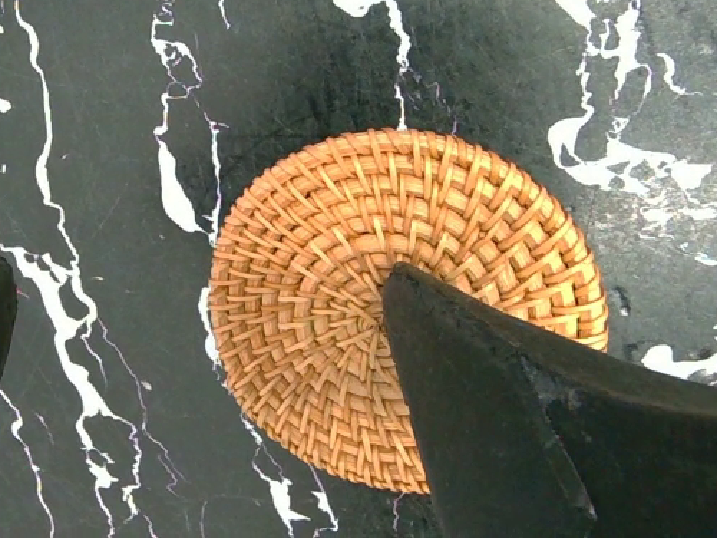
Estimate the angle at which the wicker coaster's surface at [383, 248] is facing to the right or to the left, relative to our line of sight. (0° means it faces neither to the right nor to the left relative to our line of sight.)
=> Left by 5 degrees
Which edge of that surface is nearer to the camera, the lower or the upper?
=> Upper
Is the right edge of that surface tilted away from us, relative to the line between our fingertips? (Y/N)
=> N
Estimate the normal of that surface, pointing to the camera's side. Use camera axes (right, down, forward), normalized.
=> [-0.12, 0.37, -0.92]
